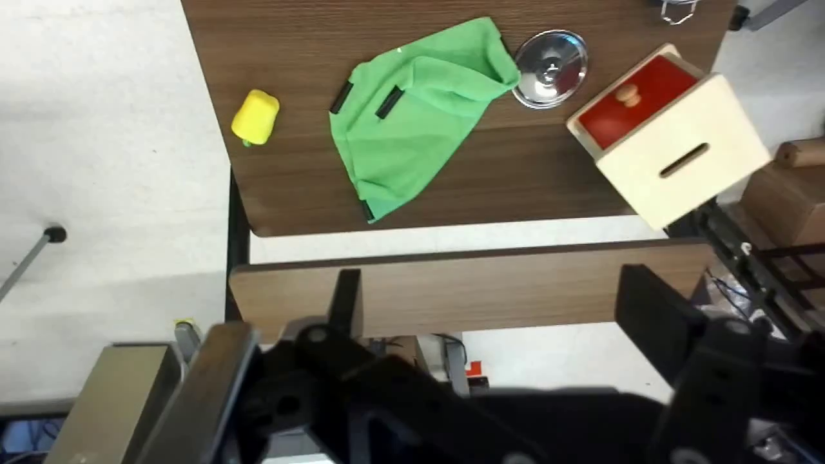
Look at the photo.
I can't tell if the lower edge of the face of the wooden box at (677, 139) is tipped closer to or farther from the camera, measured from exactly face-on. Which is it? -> Farther from the camera
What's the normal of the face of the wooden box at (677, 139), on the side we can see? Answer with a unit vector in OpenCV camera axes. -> x=0.01, y=0.59, z=-0.81
